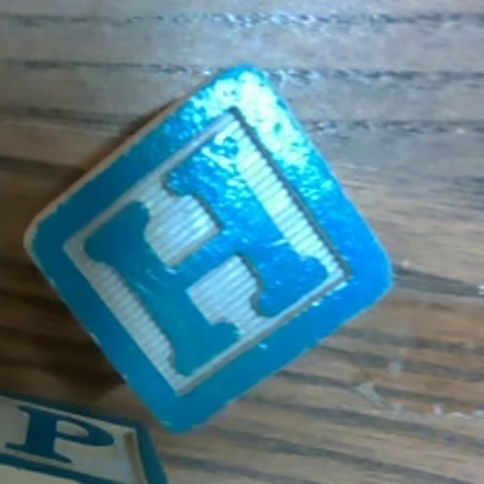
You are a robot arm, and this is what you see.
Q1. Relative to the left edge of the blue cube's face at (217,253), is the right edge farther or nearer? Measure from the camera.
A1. farther

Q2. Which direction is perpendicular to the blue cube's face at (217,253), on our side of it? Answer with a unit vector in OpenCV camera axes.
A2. [0.24, 0.07, -0.97]

